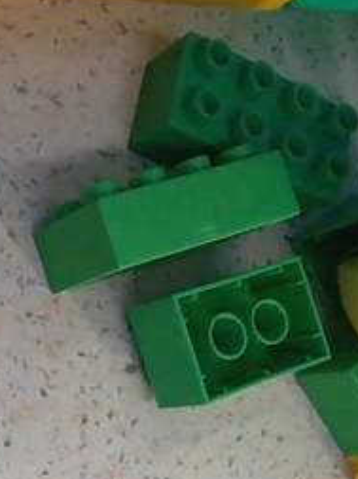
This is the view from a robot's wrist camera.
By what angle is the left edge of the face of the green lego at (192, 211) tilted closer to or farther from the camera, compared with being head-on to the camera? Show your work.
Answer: Normal (right, down, forward): x=0.64, y=-0.25, z=-0.73
Result: 42° closer to the camera
